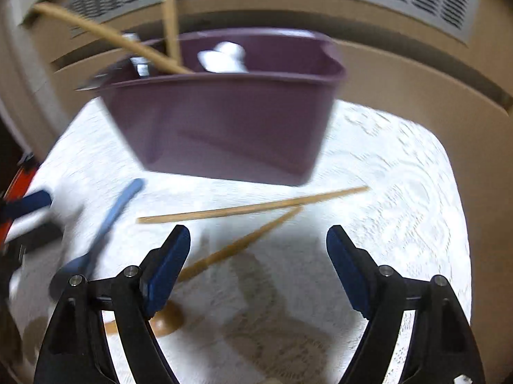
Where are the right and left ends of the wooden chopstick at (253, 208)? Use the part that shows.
(369, 188) and (136, 221)

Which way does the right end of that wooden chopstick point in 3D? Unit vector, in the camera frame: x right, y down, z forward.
(0.99, -0.14, 0.04)

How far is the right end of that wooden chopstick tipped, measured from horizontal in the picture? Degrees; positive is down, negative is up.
-8

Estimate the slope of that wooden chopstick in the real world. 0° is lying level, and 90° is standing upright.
0°

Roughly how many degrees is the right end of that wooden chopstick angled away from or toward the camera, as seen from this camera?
away from the camera by 1°

